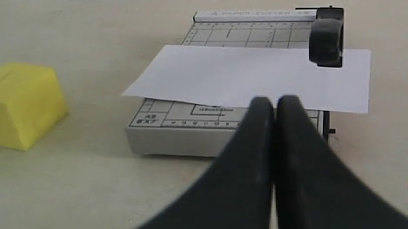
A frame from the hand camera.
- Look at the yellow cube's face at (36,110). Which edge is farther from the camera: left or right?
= right
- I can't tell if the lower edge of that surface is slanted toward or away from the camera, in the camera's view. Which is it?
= away
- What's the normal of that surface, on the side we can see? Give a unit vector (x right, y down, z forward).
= (0.89, 0.16, -0.42)
